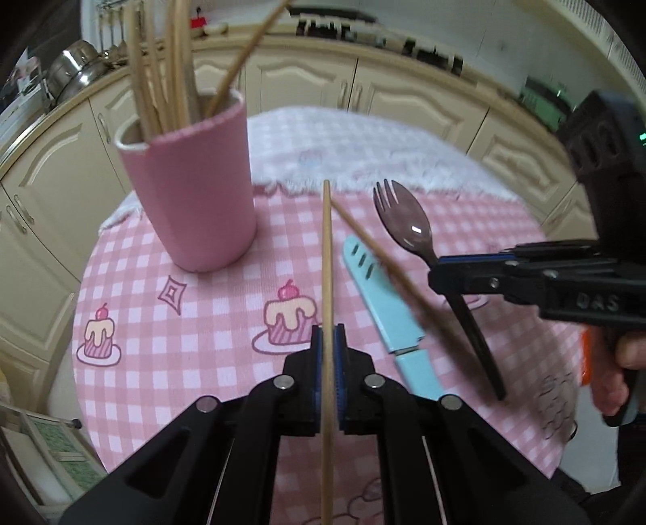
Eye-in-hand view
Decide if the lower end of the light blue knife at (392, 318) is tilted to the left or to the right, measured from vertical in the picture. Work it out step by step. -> Ends: lower (433, 400); upper (347, 237)
Result: right
